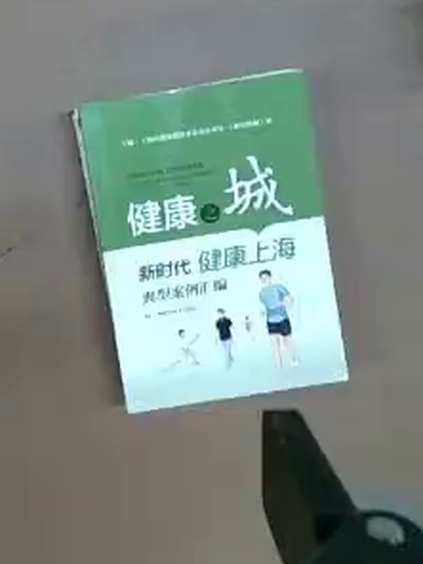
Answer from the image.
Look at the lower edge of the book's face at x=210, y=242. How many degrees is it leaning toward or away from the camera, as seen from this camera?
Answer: Away from the camera by 9°.
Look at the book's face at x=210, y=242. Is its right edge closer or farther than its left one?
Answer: Farther.
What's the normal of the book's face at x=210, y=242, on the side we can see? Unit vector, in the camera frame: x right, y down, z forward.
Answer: (0.18, 0.21, -0.96)
